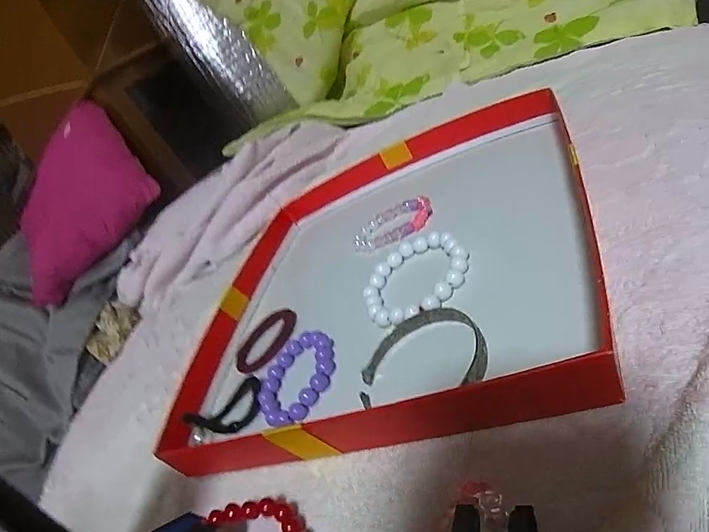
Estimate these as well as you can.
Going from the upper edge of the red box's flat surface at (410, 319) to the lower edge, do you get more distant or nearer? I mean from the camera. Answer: nearer
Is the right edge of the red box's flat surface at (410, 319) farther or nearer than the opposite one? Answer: nearer
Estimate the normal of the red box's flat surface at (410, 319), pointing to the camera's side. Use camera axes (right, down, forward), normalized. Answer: [-0.55, -0.70, -0.45]
